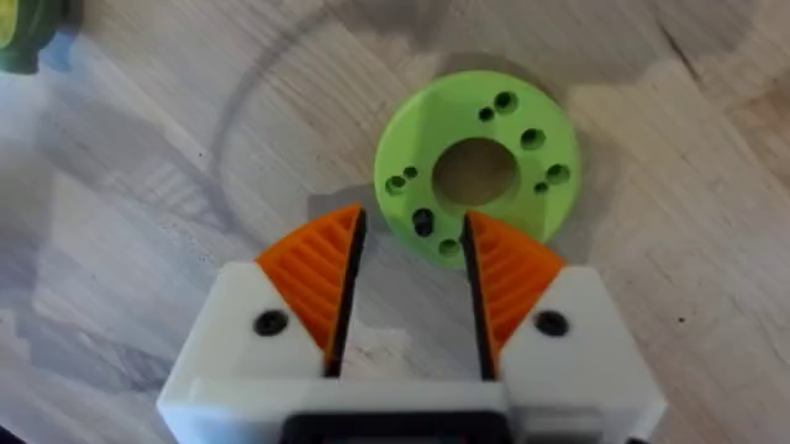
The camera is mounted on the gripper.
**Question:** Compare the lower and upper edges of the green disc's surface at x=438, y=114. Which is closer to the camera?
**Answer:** Upper

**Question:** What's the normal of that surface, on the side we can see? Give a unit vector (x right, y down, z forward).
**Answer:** (-0.10, 0.37, -0.92)

